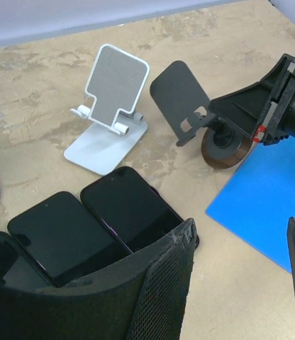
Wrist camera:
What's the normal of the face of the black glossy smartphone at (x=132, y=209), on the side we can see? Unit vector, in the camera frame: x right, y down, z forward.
(0.03, -0.52, -0.85)

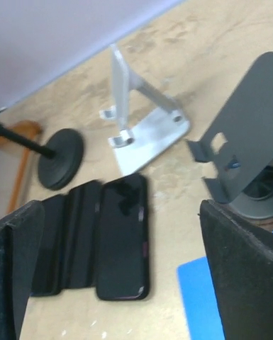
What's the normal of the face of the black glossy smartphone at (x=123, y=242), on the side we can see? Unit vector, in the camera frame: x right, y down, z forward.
(-0.62, -0.35, -0.70)

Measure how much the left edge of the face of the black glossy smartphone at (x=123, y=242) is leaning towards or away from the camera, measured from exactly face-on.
Away by 41 degrees

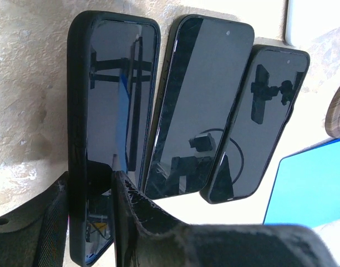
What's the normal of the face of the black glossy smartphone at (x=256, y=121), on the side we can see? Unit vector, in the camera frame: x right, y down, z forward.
(0.56, 0.38, -0.73)

